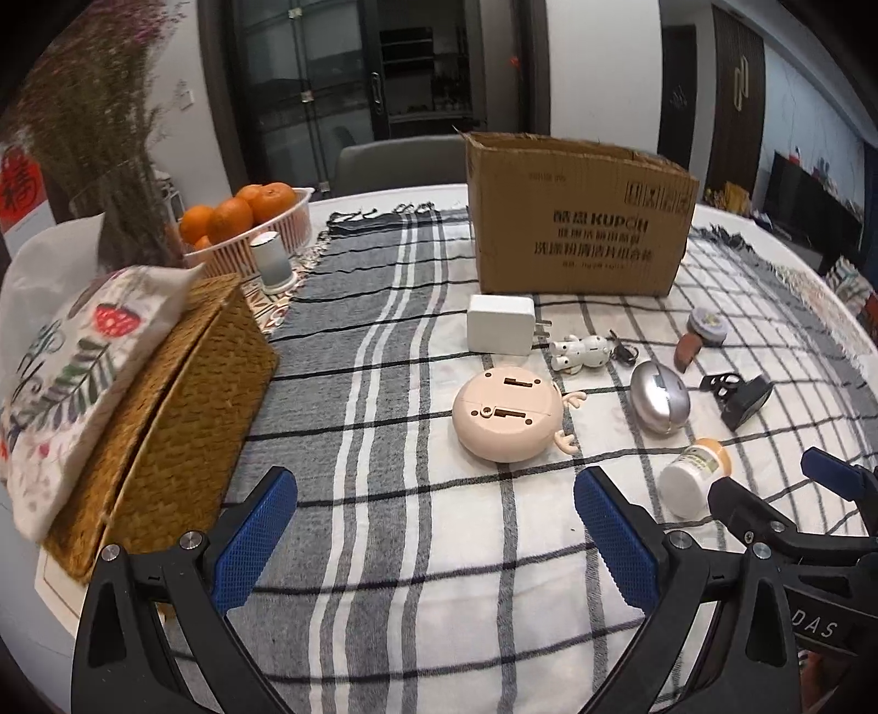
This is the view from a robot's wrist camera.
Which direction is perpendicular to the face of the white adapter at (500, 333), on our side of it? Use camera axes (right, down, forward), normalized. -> [-0.15, 0.68, -0.72]
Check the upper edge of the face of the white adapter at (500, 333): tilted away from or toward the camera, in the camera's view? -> toward the camera
